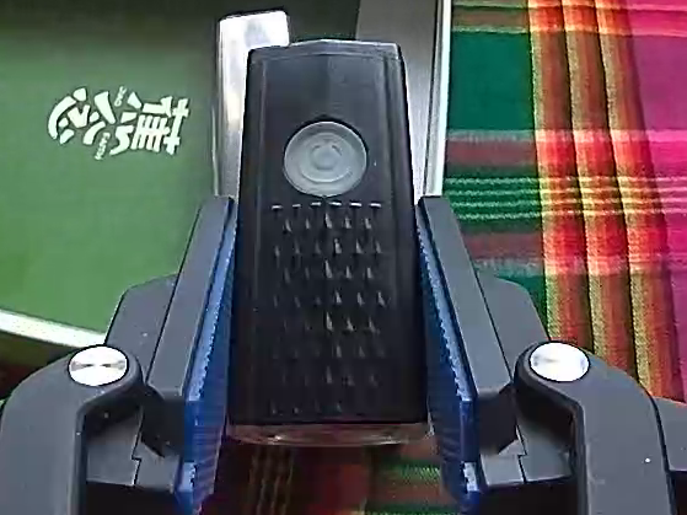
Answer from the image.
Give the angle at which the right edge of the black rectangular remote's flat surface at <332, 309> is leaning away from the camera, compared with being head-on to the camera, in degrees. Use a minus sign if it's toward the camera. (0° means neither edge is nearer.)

-4

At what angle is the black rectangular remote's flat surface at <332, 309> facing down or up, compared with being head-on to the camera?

up by 12 degrees

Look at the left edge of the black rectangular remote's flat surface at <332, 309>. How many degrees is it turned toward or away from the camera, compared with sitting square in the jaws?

away by 5 degrees

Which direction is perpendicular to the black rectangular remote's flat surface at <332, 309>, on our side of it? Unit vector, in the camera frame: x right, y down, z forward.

[-0.05, -0.27, -0.96]

